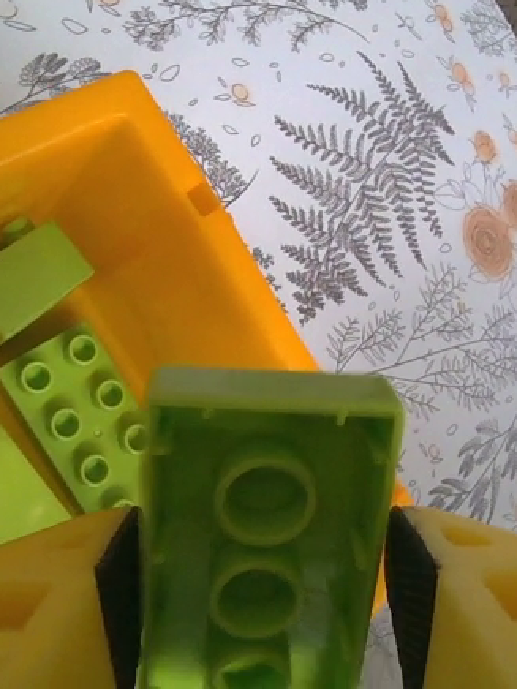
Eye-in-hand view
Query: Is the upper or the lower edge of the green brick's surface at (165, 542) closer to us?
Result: The upper edge.
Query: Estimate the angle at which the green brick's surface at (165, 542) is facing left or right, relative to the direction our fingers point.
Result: 4° right.
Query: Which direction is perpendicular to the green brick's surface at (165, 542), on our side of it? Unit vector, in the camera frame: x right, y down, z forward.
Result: [0.07, 0.31, -0.95]
